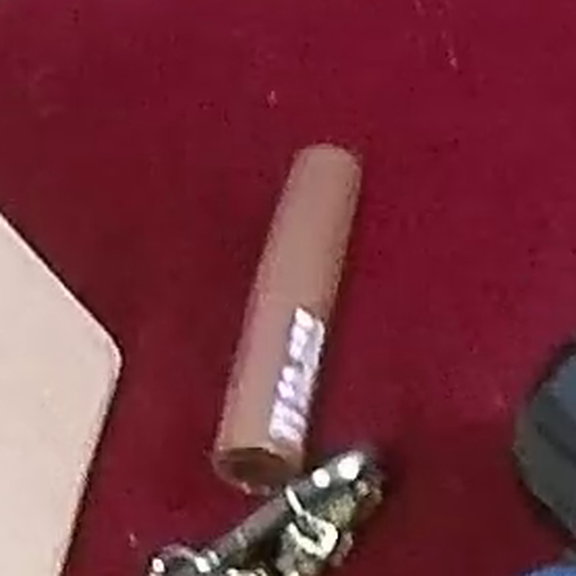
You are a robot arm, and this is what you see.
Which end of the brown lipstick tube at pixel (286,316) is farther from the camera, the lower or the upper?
upper

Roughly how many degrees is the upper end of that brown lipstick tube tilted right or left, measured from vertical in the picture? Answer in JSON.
{"direction": "right", "degrees": 13}

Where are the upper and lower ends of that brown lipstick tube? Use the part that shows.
(330,144) and (253,491)

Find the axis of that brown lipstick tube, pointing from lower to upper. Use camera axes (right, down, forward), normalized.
x=0.17, y=-0.77, z=0.61

